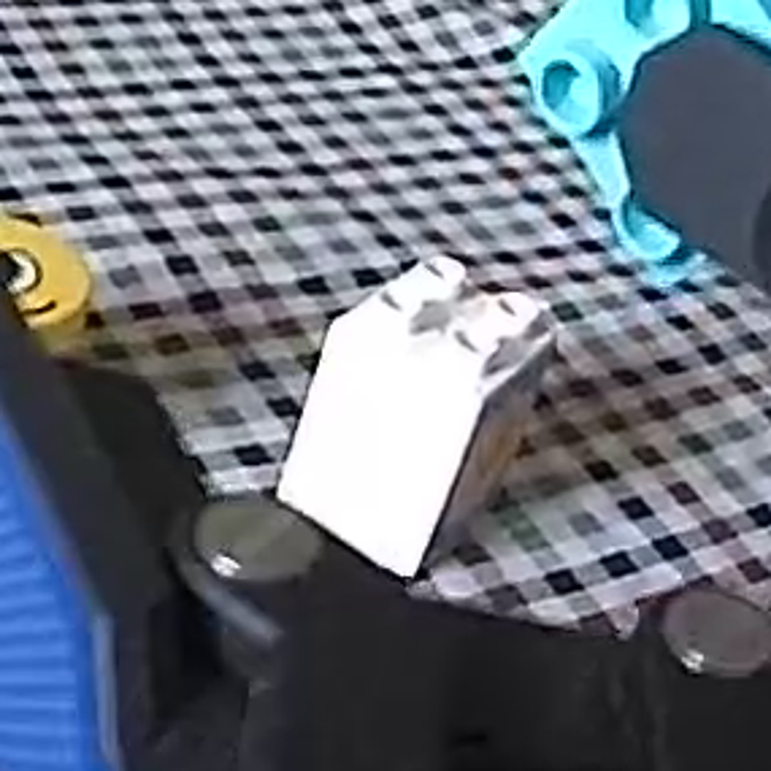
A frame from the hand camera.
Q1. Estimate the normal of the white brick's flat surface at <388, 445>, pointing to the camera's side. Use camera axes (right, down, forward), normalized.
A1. [-0.51, 0.40, -0.77]

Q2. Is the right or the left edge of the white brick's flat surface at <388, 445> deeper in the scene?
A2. Left

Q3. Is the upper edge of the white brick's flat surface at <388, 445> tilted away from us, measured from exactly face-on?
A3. No

